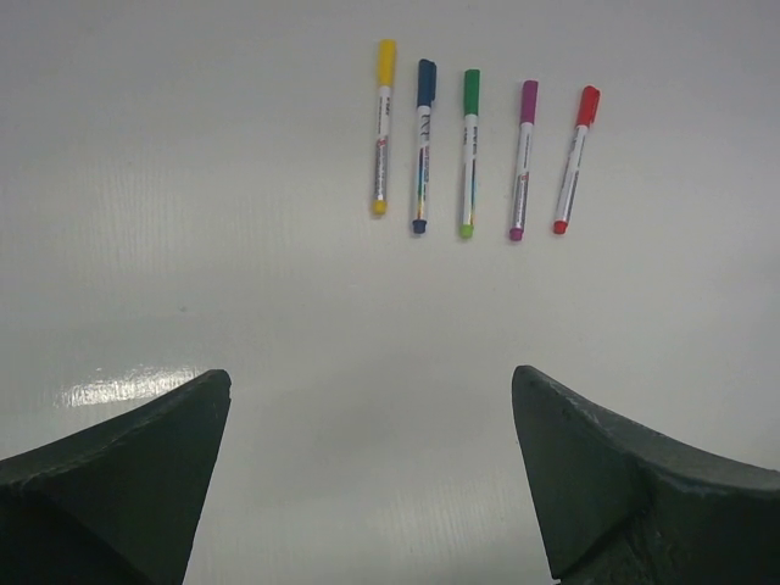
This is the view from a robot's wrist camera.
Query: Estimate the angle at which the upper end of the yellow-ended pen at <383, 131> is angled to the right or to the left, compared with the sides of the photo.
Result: to the right by 3°
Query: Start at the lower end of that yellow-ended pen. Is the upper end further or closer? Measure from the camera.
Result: further
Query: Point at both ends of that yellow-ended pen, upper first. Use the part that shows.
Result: <387, 39> and <379, 215>
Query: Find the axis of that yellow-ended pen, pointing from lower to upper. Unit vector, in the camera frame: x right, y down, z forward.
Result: [0.04, -0.98, 0.18]
